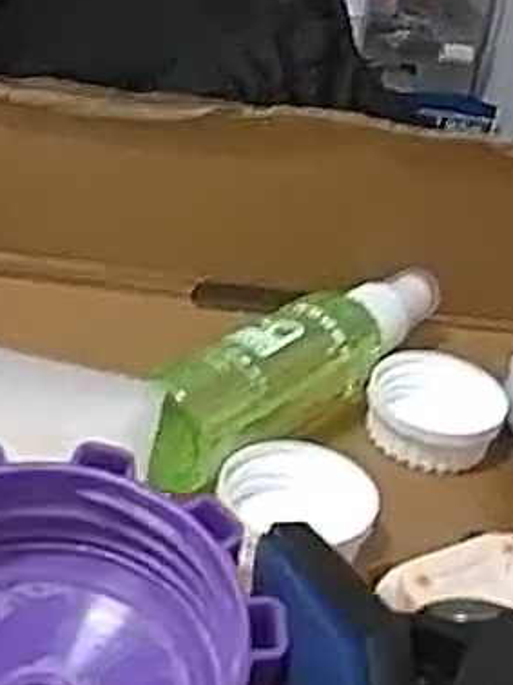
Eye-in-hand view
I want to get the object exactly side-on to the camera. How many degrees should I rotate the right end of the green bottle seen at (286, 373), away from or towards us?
Turn it 48 degrees towards us.

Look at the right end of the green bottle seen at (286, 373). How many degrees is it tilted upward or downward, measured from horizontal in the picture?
31 degrees upward.

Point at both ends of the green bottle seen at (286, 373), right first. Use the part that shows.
(434, 282) and (137, 461)

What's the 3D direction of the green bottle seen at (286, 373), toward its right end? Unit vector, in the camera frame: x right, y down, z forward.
(0.60, -0.34, 0.72)

